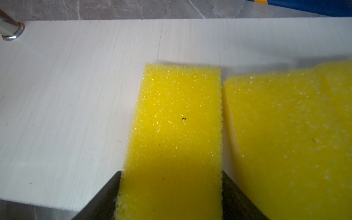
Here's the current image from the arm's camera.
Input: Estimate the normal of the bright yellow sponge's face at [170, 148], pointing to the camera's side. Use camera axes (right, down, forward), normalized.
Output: [0.00, -0.34, -0.94]
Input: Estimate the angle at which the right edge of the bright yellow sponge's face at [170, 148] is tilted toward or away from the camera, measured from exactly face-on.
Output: 3 degrees toward the camera
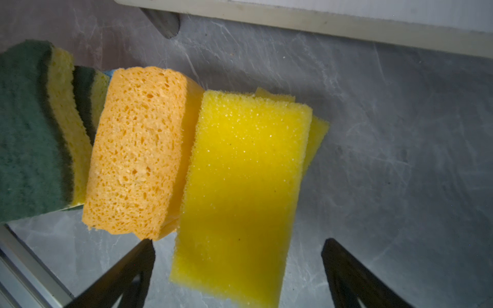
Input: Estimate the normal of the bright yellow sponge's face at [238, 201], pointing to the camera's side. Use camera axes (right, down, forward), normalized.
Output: [-0.12, -0.03, -0.99]
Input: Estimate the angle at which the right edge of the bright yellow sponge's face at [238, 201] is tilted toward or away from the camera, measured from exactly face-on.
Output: 10 degrees toward the camera
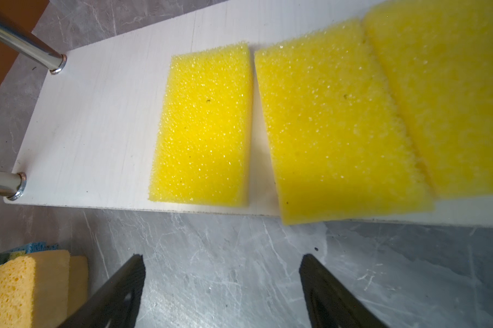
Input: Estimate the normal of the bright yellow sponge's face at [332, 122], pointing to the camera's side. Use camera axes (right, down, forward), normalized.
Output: [-0.18, -0.24, -0.95]
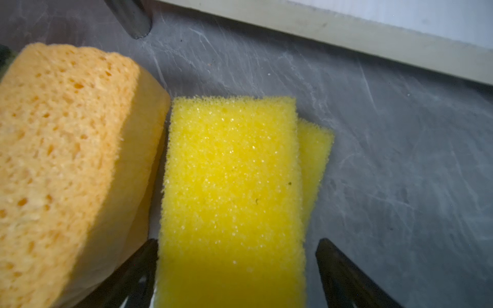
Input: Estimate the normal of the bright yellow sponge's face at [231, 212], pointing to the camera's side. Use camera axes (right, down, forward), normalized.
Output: [0.04, -0.20, -0.98]
